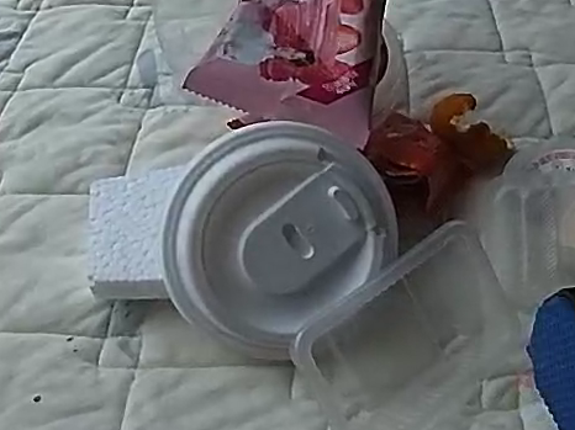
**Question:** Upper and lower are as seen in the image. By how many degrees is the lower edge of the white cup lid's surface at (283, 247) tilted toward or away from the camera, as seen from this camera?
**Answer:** 9° away.

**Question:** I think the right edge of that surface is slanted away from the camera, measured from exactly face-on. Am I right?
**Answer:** Yep.

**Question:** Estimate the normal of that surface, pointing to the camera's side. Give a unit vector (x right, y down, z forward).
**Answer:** x=0.18, y=0.11, z=-0.98

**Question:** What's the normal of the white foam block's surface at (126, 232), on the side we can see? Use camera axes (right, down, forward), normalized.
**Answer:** x=-0.03, y=-0.63, z=-0.77

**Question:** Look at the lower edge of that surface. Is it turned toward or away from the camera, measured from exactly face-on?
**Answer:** Toward.

